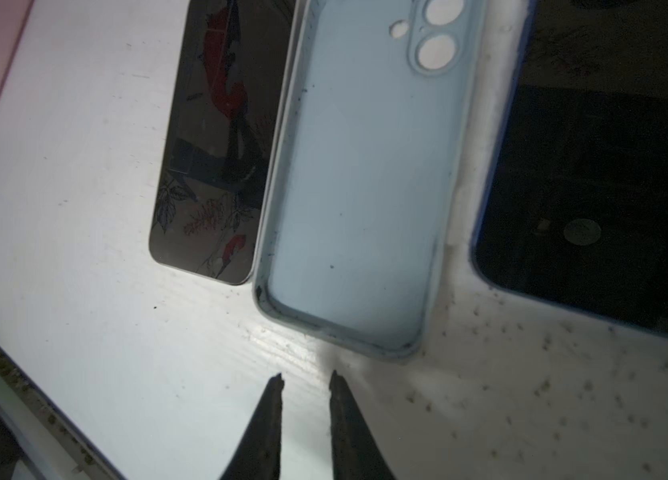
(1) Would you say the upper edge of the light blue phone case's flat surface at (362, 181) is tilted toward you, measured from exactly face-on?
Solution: No.
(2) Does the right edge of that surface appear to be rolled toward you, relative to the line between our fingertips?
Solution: Yes.
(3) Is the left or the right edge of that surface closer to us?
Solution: Right.
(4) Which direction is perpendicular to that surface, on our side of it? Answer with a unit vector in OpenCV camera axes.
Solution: (-0.27, -0.08, -0.96)
